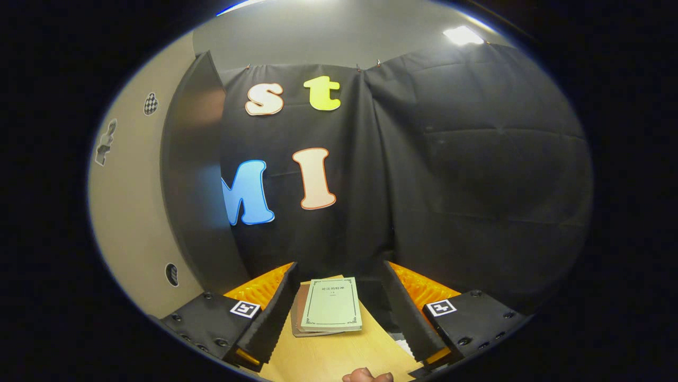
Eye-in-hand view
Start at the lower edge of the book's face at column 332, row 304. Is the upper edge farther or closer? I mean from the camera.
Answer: Farther.
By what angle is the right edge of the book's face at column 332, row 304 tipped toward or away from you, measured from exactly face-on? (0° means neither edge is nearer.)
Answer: 10 degrees toward me.
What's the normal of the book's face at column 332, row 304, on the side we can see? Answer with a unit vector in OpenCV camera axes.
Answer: (-0.12, -0.98, -0.17)
